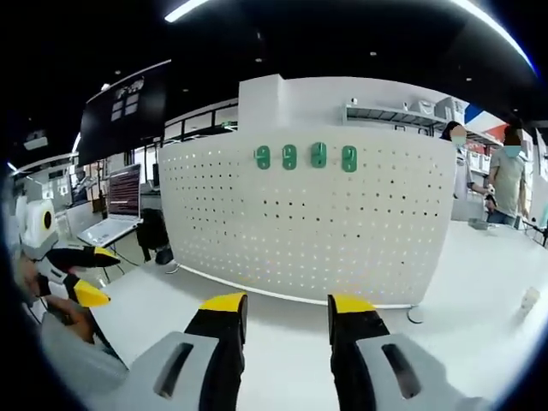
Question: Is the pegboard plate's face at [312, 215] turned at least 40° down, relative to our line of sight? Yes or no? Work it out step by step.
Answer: Normal (right, down, forward): x=-0.35, y=0.23, z=-0.91
Result: No.

